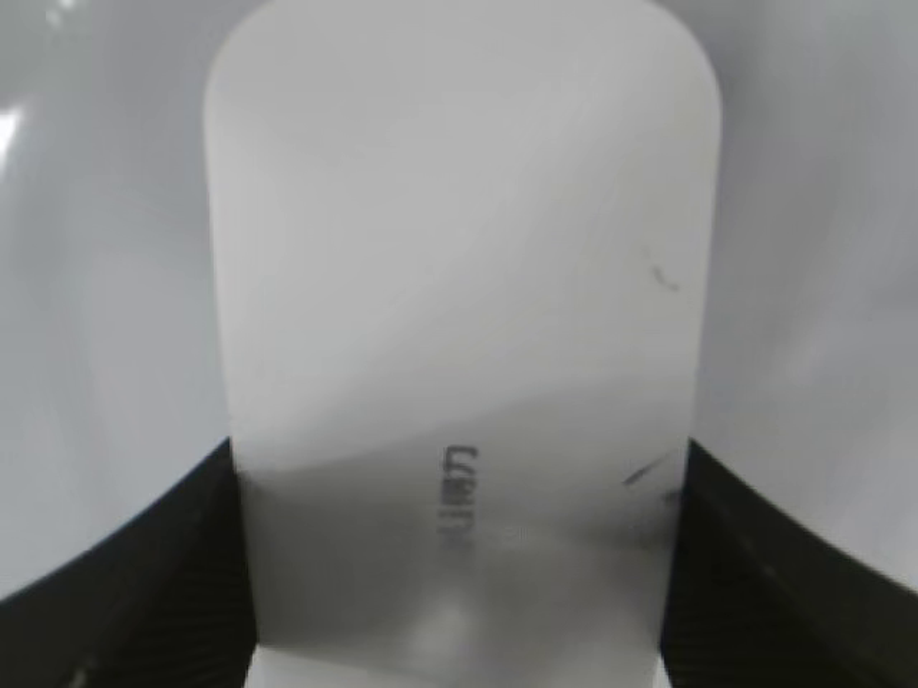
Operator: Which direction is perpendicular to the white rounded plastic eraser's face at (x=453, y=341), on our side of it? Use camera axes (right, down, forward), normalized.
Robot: x=-0.04, y=0.27, z=-0.96
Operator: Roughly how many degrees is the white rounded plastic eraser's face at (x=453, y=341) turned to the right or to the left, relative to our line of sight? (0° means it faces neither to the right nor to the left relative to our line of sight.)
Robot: To the left by 3°.
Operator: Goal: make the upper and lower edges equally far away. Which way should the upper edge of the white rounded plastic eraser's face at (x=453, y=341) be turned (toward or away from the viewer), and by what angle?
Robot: Turn it away from the viewer by 16°.
